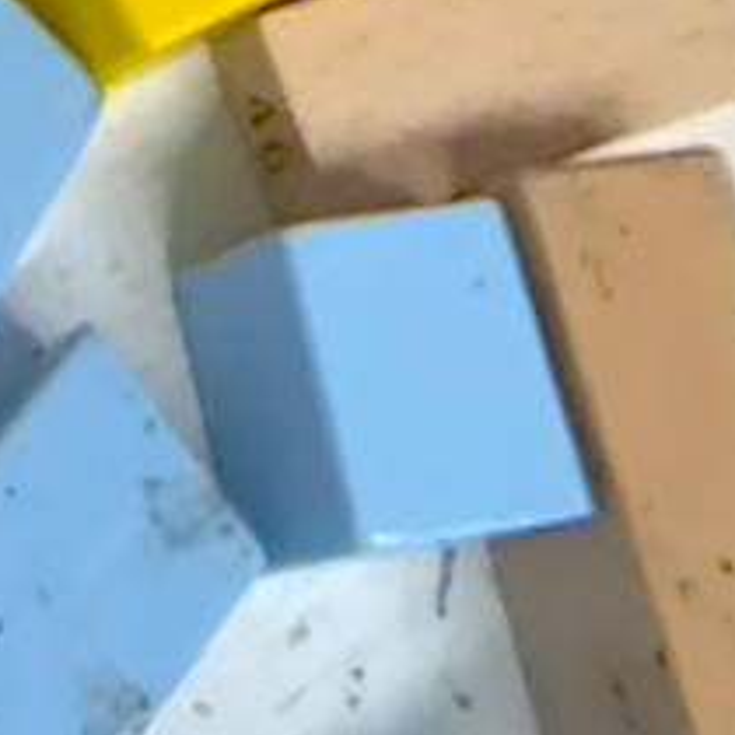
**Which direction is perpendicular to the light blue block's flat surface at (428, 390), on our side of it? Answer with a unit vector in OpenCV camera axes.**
x=0.47, y=-0.17, z=-0.86

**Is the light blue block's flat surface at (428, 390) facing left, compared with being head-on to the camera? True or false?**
False

